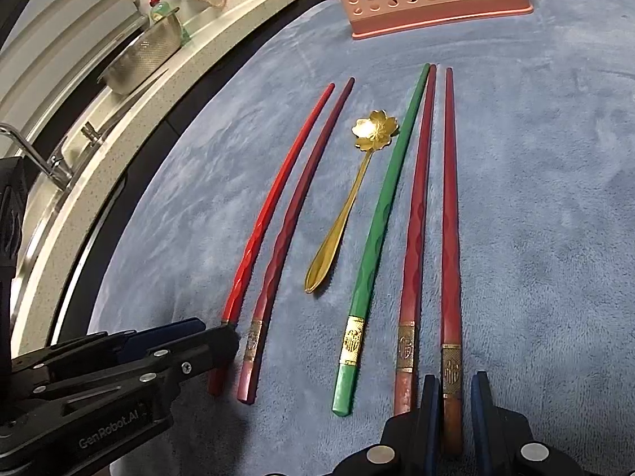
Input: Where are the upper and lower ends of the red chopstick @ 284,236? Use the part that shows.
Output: 353,78 and 244,403
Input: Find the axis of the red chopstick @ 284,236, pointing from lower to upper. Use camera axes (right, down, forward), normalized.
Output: x=0.24, y=-0.84, z=0.49
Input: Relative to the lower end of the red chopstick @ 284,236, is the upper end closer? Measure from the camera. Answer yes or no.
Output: no
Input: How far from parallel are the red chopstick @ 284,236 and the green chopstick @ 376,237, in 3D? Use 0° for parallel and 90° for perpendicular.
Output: 2°
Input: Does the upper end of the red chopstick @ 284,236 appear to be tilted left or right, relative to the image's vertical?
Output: right
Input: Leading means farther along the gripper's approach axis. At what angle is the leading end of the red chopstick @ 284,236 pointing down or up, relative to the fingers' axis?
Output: 52° up
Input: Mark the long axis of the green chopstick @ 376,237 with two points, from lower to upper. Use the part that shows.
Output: 339,415 and 429,64
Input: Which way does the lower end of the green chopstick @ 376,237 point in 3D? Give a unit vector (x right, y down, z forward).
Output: x=-0.28, y=0.83, z=-0.48
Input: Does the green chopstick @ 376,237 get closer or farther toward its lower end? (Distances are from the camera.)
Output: closer
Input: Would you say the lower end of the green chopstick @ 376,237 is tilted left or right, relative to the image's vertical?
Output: left
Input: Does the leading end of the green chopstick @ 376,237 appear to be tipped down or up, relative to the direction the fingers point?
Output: up
